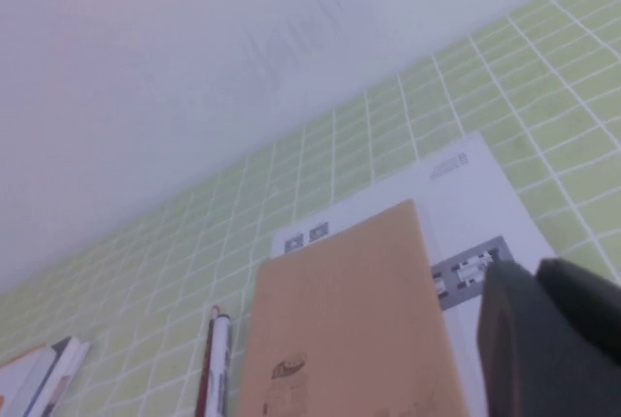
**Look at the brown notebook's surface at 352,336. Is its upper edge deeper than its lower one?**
yes

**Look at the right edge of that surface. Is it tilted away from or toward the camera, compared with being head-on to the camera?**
toward

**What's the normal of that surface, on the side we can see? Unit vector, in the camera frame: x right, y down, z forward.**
x=-0.50, y=-0.74, z=-0.45

